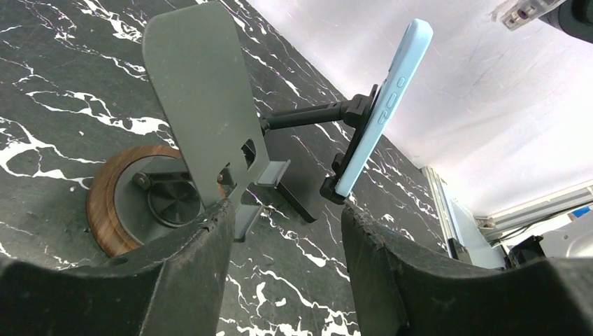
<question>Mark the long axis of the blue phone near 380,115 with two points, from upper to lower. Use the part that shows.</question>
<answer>426,22 and 340,195</answer>
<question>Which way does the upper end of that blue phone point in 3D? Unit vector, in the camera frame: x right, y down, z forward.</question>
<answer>[0.29, -0.79, -0.54]</answer>
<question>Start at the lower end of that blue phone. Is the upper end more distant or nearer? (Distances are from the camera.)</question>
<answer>nearer</answer>
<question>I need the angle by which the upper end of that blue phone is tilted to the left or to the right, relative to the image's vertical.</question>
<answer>to the right by 26 degrees</answer>
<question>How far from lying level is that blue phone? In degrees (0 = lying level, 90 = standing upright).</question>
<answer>60 degrees</answer>
